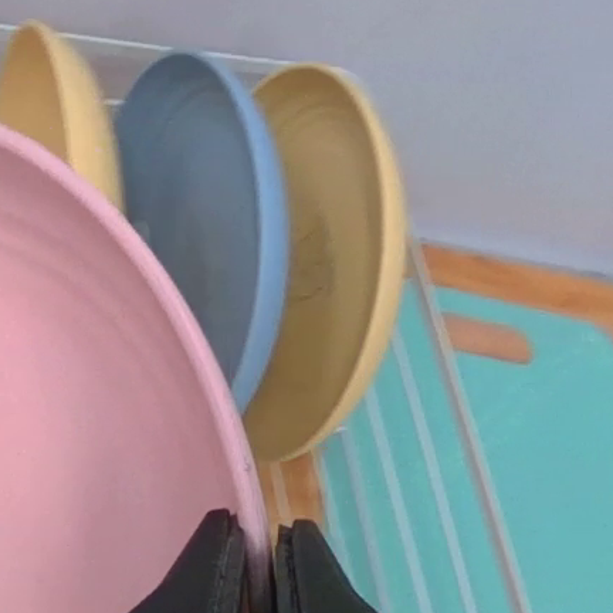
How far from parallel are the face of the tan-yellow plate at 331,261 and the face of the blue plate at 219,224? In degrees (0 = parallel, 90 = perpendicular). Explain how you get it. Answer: Normal (right, down, forward): (-0.85, -0.04, -0.53)
Other normal: (-0.79, -0.09, -0.60)
Result: 6 deg
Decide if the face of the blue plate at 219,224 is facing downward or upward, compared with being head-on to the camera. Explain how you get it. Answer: Normal (right, down, forward): (-0.79, -0.09, -0.60)
Result: upward
